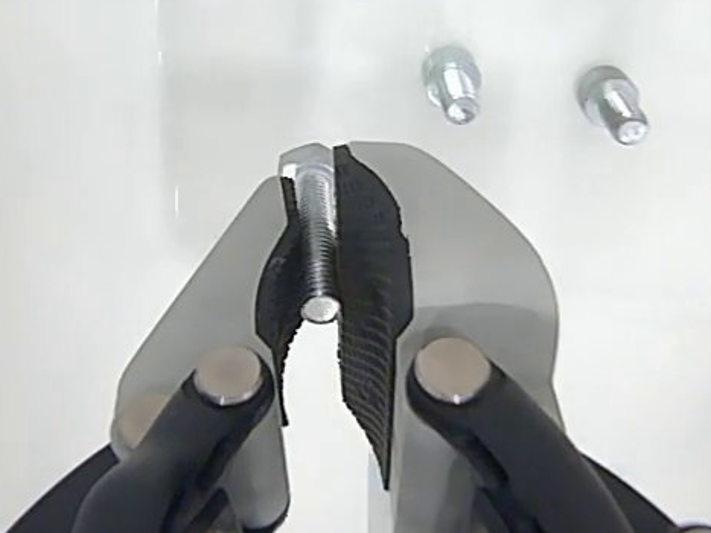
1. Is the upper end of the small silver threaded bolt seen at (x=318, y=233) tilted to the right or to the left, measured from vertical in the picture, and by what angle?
Left by 4°
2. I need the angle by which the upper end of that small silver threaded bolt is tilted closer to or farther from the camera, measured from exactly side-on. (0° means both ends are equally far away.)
0°
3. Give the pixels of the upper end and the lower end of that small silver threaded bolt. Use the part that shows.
(x=312, y=145) and (x=323, y=323)
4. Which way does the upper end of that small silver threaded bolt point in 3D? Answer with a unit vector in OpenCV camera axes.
[-0.07, -1.00, -0.05]
